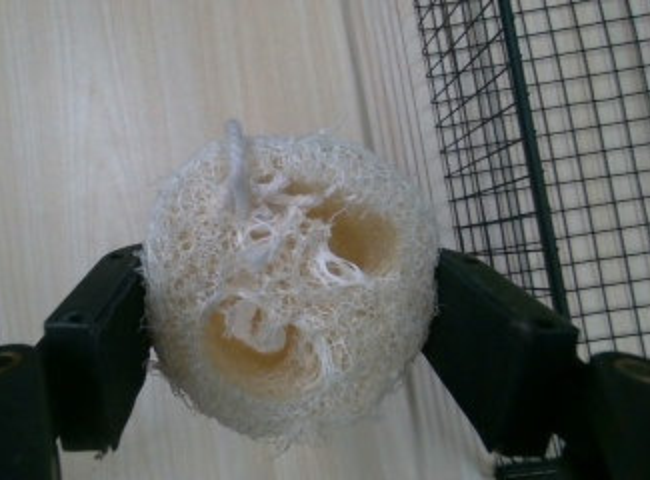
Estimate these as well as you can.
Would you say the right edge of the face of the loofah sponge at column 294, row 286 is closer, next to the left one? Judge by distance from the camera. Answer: No
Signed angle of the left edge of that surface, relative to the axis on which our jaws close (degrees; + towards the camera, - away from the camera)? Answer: 4
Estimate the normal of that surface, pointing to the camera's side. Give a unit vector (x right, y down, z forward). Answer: (0.26, 0.06, -0.96)
